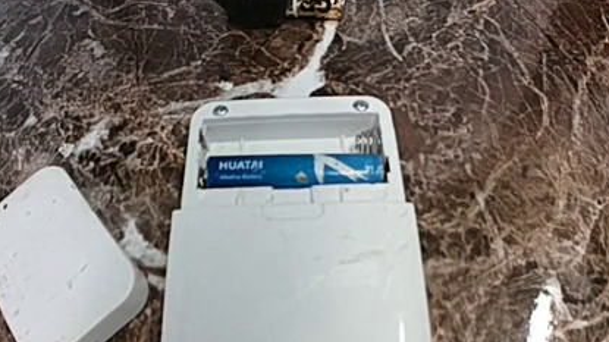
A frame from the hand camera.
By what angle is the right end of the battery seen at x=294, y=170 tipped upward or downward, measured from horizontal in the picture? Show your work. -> Ends: right x=383, y=168; left x=204, y=173
Result: Up by 2°.
